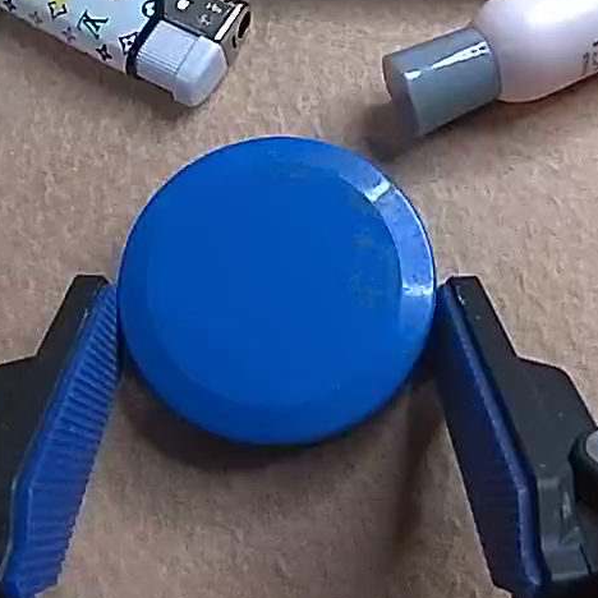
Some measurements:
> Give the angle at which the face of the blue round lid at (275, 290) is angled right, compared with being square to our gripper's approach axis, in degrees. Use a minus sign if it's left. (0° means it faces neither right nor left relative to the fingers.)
-8
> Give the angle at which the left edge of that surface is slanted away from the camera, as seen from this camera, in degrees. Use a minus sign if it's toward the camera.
6
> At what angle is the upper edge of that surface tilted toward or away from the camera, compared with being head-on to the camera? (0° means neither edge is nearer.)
Away by 6 degrees
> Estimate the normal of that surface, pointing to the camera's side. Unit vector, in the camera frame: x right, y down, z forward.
(-0.08, -0.10, -0.99)
